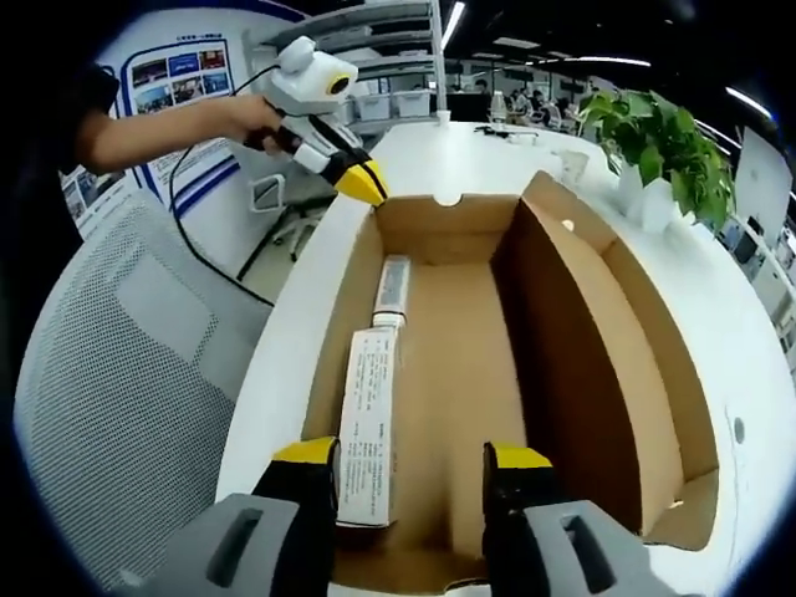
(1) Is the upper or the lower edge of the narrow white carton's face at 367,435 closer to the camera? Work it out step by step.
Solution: Normal (right, down, forward): x=-0.07, y=-0.70, z=-0.71
Result: Lower
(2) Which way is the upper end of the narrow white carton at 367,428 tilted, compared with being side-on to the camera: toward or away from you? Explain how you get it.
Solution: Ends: upper 376,326; lower 363,527
Axis, lower to upper (right, down, forward): x=0.03, y=-0.71, z=0.70
Result: Away
